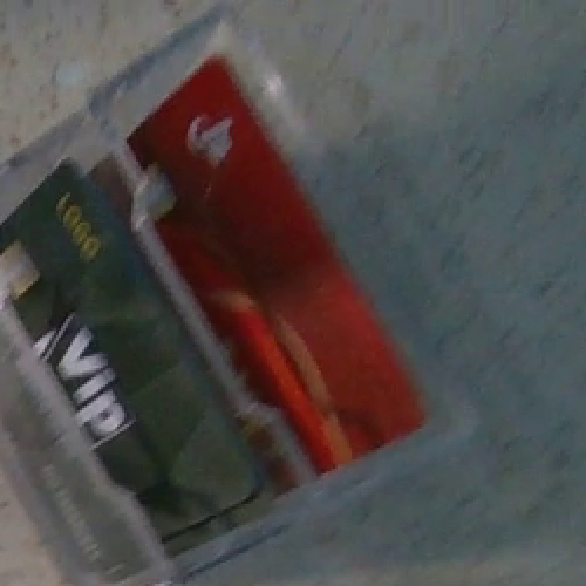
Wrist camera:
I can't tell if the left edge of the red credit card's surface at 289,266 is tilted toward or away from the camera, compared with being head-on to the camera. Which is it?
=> Away from the camera
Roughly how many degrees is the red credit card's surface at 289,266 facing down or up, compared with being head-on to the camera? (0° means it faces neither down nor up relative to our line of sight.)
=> 5° down
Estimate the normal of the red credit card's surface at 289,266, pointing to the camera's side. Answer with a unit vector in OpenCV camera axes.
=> x=-0.37, y=0.10, z=-0.92
